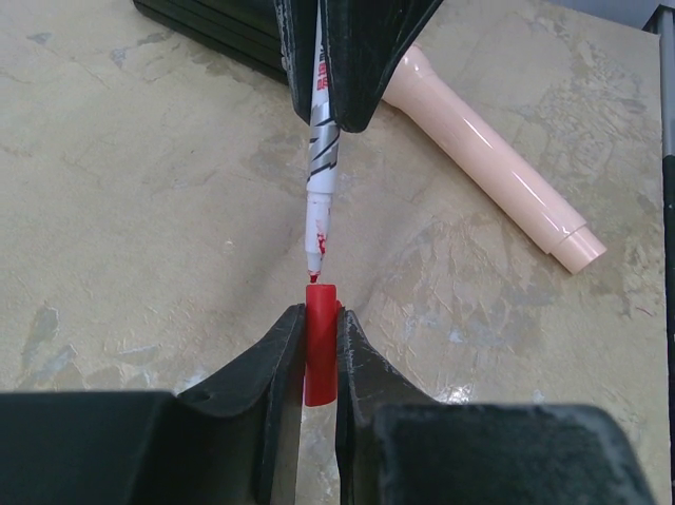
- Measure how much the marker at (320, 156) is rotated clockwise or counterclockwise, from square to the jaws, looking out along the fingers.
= 2 deg clockwise
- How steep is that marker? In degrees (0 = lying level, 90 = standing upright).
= 48 deg
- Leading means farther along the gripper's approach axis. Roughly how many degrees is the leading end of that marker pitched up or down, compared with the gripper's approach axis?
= 58 deg up
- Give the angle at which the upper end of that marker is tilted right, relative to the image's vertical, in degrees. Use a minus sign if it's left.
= 1
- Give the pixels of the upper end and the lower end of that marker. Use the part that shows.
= (323, 10) and (317, 283)
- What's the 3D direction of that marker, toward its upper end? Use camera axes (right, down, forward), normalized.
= [0.03, -0.96, -0.26]
